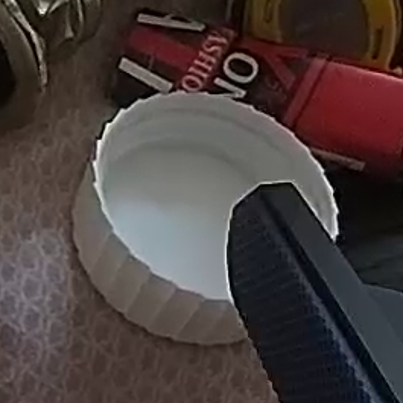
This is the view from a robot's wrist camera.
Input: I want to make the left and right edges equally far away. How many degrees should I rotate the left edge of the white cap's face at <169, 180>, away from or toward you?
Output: turn it 30° away from me
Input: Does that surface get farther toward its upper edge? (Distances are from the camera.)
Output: yes
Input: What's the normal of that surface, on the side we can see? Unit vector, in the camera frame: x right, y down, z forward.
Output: [0.52, -0.22, -0.83]
